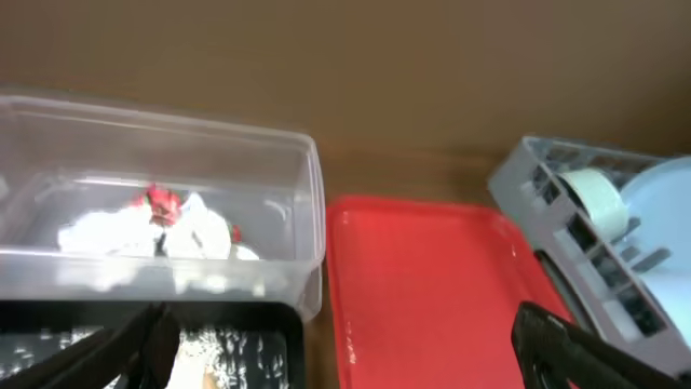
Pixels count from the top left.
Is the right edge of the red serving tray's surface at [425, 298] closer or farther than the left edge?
farther
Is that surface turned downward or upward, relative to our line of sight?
upward
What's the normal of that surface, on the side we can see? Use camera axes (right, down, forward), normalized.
(0.24, -0.69, -0.68)
